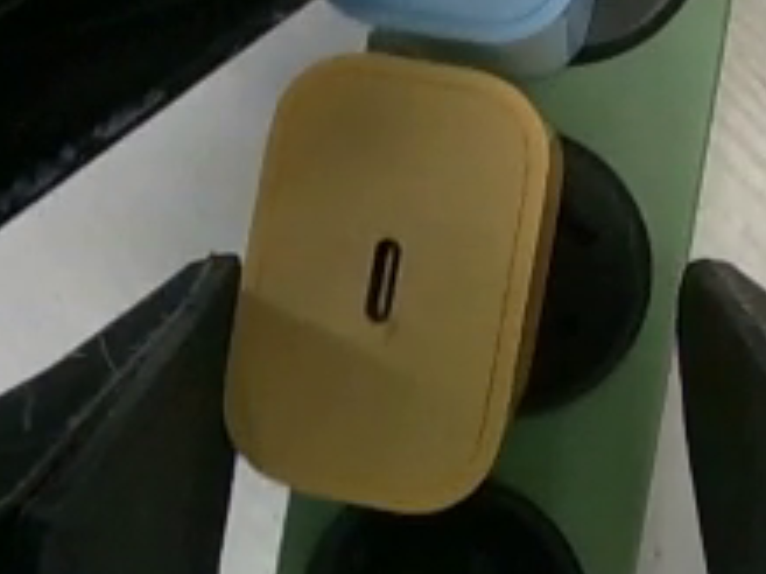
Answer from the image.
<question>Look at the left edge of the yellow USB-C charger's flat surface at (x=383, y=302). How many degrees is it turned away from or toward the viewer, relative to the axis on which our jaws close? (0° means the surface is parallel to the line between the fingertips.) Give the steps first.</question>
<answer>Normal (right, down, forward): (-0.20, 0.06, -0.98)
Line between the fingertips: (1.00, 0.00, -0.07)
Result: Away by 8 degrees</answer>
